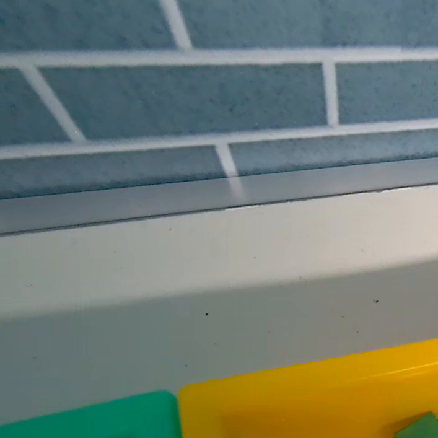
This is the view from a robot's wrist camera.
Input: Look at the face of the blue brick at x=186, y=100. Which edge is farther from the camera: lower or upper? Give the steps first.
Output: Normal (right, down, forward): x=0.09, y=0.77, z=-0.64
Result: The lower edge
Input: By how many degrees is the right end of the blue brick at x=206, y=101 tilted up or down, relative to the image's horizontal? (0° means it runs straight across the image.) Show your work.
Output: Ends: right x=326, y=100; left x=58, y=102
Result: 0°
